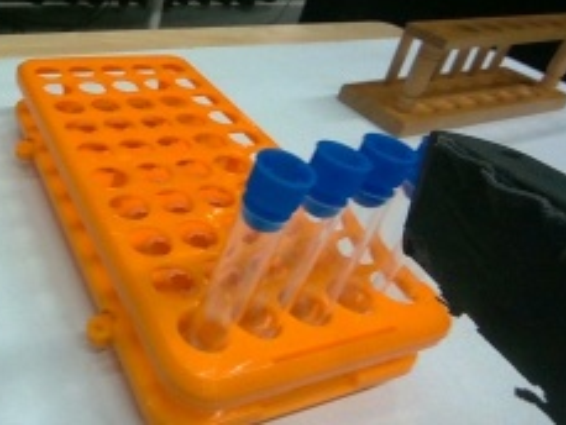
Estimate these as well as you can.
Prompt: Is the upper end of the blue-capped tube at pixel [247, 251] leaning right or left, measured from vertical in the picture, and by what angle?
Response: 25 degrees right

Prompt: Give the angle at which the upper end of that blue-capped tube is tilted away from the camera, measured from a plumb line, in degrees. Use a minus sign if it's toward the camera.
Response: -8

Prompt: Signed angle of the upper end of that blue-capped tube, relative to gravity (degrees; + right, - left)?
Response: 3

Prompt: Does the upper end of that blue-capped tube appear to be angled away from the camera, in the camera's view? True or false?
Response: false

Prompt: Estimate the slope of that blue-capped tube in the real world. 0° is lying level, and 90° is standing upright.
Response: 82 degrees

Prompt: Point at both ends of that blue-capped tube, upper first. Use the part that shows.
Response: [291, 154] and [202, 350]

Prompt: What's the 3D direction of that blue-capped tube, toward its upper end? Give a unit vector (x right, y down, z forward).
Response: x=0.32, y=-0.67, z=-0.67

